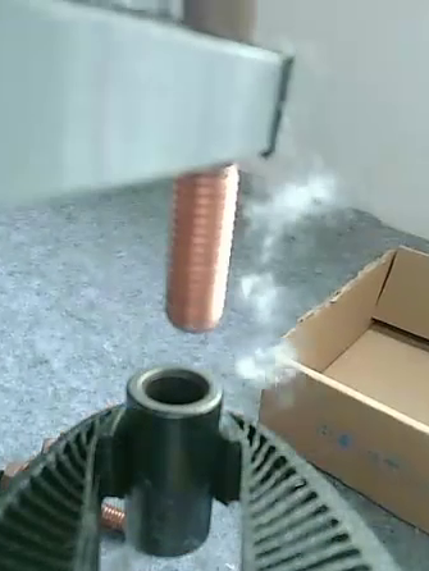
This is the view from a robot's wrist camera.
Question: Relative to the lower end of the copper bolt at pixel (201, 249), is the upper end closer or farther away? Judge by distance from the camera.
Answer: Closer.

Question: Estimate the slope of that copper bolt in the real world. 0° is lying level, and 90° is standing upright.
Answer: 85°.

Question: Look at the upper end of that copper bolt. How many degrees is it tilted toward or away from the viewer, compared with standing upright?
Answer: 5° away from the viewer.

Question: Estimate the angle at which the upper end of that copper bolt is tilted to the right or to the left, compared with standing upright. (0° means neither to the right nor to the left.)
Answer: 3° to the right.

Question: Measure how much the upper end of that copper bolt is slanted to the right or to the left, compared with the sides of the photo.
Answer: 5° to the right.

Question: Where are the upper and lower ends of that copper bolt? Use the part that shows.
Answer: (209, 163) and (194, 332)

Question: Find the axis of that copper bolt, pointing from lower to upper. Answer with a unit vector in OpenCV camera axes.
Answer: (0.09, -0.89, -0.44)

